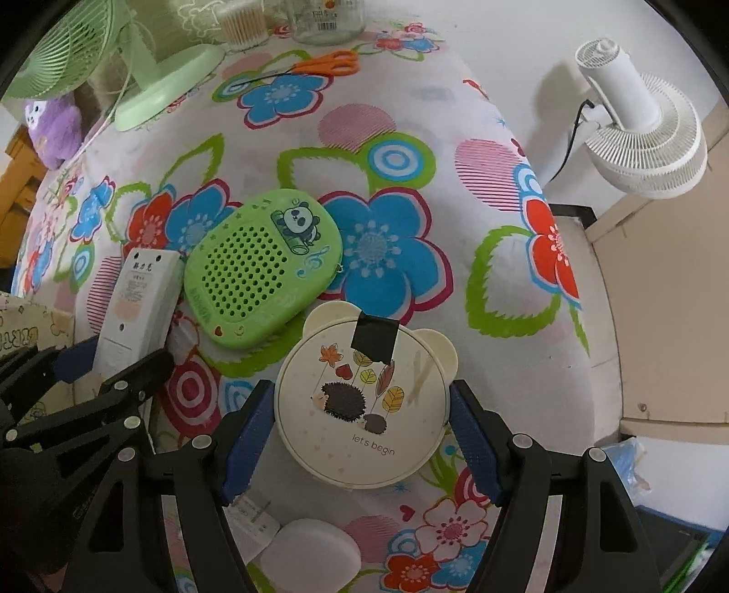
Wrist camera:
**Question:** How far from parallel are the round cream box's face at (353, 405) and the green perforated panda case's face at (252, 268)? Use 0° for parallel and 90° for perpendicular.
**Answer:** 6 deg

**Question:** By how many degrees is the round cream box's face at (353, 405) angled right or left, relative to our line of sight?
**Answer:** 3 deg left

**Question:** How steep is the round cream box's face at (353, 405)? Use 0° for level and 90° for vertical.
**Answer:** 5 deg

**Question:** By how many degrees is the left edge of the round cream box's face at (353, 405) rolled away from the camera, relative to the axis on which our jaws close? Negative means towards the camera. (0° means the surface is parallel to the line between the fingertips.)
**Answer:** 1

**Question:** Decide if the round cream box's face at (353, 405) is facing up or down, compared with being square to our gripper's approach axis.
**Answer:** Up

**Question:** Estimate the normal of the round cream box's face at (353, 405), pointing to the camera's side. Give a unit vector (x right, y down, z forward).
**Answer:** x=-0.01, y=-0.33, z=-0.94

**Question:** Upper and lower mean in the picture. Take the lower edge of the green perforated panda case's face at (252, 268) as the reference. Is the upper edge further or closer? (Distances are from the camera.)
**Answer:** Further

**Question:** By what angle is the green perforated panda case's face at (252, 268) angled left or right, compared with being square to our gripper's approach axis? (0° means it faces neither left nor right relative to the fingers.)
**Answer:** 3 deg left

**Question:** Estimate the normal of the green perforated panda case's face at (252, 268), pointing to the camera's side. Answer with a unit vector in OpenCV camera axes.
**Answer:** x=-0.03, y=-0.23, z=-0.97

